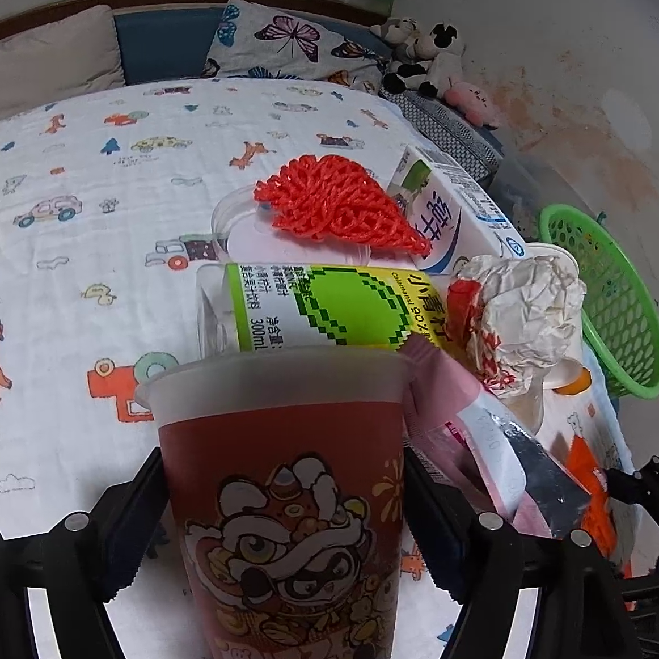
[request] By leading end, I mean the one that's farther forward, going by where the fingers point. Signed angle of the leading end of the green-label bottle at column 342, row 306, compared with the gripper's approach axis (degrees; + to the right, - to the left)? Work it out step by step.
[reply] Ends: right column 459, row 304; left column 226, row 312
Axis, left to right (right, down, forward): [0.90, -0.06, 0.42]
Fingers: [-0.15, -0.17, 0.97]
Result: 73
